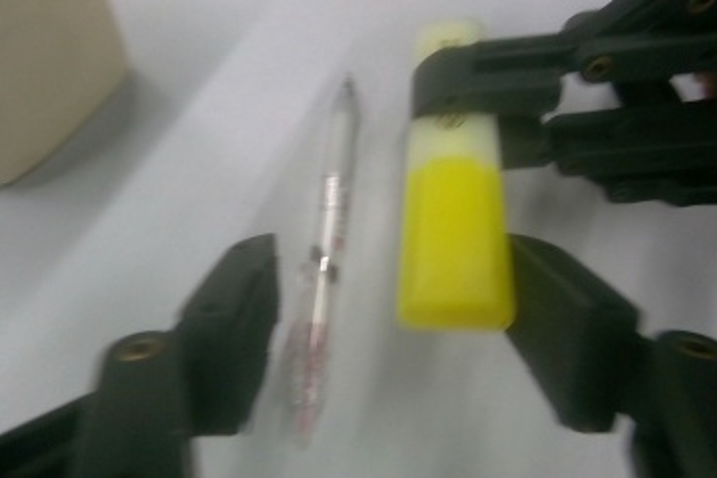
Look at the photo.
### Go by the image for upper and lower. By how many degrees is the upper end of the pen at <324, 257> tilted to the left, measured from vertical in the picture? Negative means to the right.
-9

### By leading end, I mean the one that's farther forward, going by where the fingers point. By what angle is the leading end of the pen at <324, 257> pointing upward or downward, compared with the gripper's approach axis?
Up by 50°

